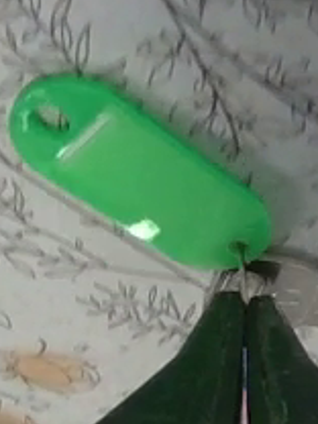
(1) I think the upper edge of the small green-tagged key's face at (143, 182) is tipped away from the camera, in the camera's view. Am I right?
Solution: no
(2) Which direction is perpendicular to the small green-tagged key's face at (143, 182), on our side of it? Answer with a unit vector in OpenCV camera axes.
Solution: [-0.10, 0.68, -0.73]
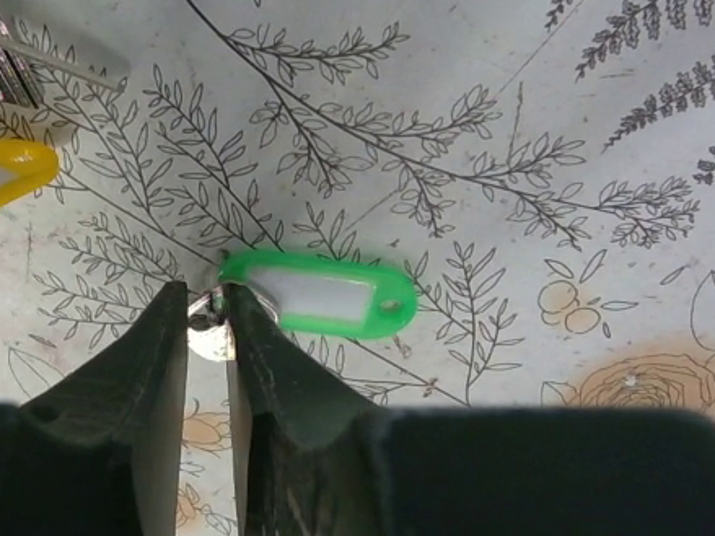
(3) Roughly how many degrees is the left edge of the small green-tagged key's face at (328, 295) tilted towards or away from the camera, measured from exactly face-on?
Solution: towards the camera by 9 degrees
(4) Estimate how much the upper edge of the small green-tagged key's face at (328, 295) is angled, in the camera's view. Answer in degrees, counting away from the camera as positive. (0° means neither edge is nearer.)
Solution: -34
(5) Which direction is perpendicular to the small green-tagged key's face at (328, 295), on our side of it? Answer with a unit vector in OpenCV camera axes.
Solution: [0.17, 0.51, -0.84]
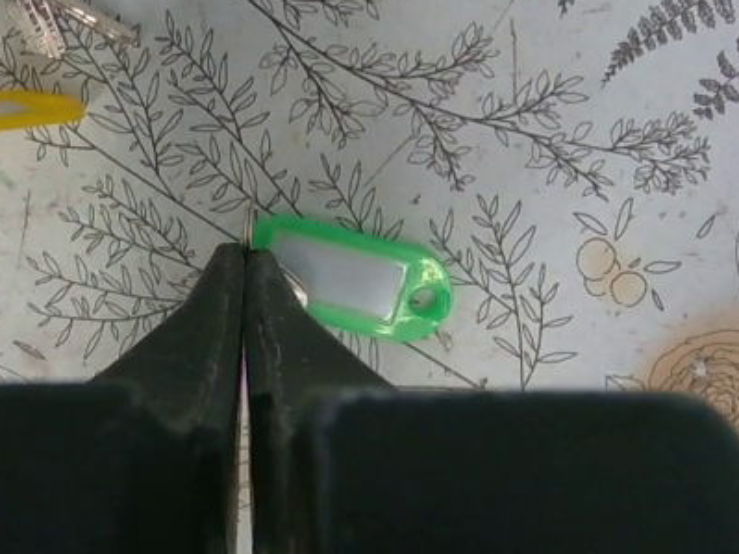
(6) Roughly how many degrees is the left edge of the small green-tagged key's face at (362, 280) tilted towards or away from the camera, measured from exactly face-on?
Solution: towards the camera by 8 degrees
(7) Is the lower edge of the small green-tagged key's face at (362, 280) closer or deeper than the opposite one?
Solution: deeper
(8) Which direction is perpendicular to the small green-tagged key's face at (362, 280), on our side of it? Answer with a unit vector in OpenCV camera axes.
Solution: [0.14, 0.27, -0.95]
